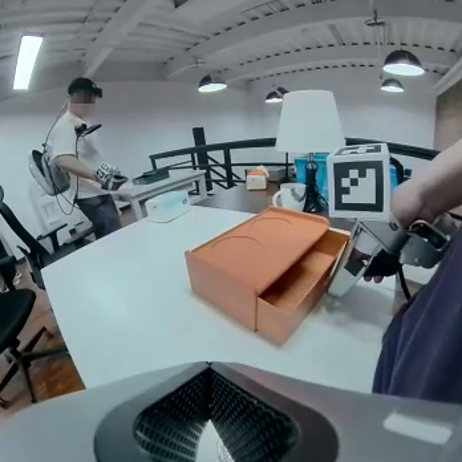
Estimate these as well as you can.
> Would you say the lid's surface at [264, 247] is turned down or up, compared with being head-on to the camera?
Up
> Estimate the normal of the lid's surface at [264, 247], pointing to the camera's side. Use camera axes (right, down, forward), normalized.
(-0.06, -0.89, -0.46)
